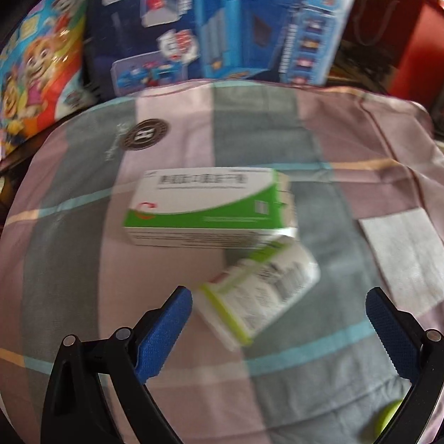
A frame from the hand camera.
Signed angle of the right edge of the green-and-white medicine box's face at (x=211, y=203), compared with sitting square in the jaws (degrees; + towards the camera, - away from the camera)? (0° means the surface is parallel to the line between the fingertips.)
-9
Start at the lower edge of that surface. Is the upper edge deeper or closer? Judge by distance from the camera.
deeper
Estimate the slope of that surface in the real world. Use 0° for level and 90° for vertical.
1 degree
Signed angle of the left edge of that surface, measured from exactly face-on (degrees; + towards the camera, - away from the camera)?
-6
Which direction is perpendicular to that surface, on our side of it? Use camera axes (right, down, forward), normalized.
x=-0.05, y=-0.51, z=-0.86
